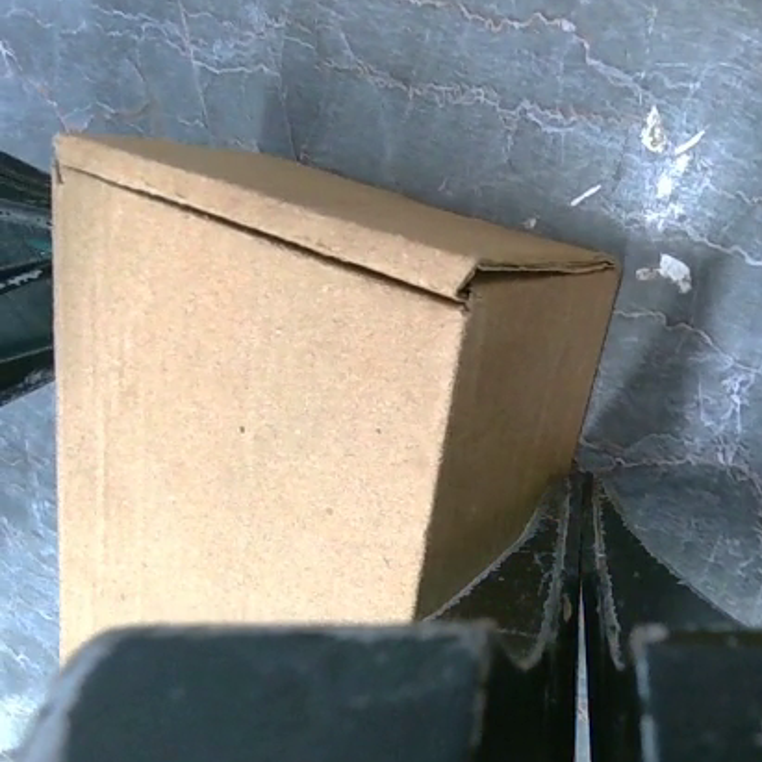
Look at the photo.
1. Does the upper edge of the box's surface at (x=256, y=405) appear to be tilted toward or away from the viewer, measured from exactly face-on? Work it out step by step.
Normal (right, down, forward): (-0.65, 0.18, -0.74)
Result: toward
